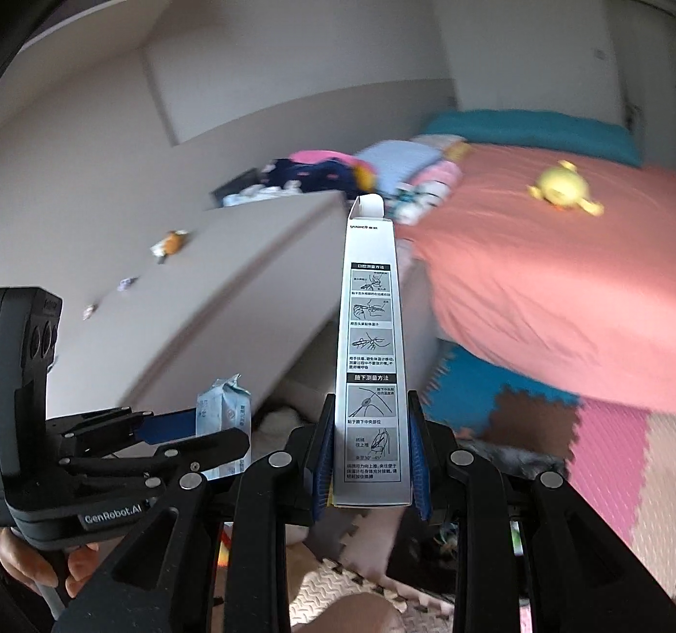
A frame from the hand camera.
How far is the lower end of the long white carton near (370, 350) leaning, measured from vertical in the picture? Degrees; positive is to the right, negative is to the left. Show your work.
Ends: lower (370, 506); upper (370, 194)
Result: 0
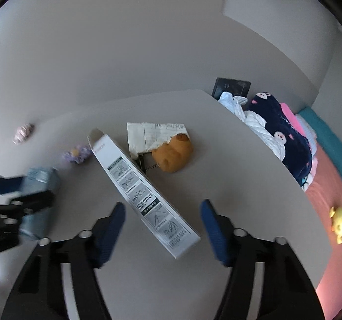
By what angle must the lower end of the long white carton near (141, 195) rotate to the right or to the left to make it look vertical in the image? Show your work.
Ends: lower (188, 249); upper (98, 138)
Result: turn it 39° left
